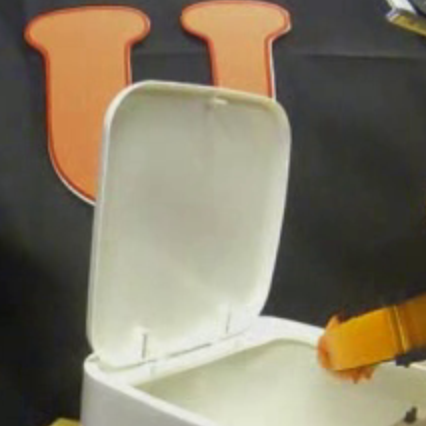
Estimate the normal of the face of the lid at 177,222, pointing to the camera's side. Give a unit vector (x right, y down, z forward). [0.79, 0.18, -0.58]
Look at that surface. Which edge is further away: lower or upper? Lower.
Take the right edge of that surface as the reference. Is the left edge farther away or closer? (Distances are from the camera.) Closer.
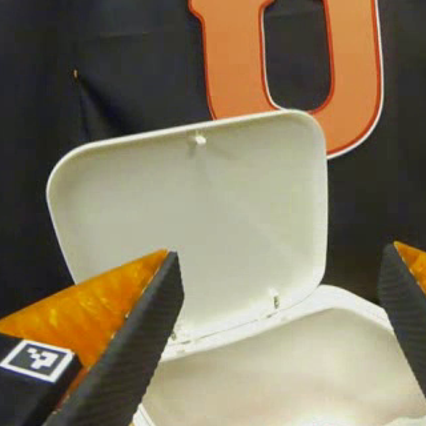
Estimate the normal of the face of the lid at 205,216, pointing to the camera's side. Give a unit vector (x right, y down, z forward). [0.43, 0.43, -0.80]
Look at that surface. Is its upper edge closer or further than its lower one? Closer.
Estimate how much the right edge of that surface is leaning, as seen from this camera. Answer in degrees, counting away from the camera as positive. 27
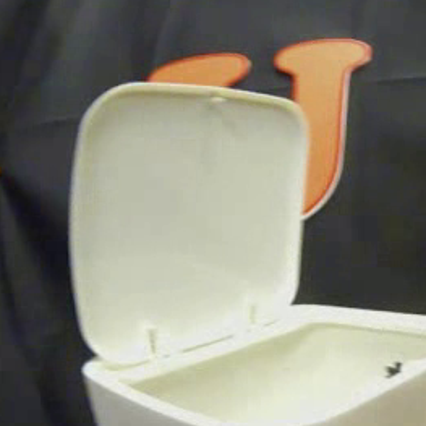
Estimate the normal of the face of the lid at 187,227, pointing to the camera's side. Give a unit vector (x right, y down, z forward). [0.60, 0.05, -0.80]
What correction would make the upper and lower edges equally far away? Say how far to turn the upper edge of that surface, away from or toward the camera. Turn it 4 deg away from the camera.
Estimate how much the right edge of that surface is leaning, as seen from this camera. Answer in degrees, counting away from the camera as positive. 34
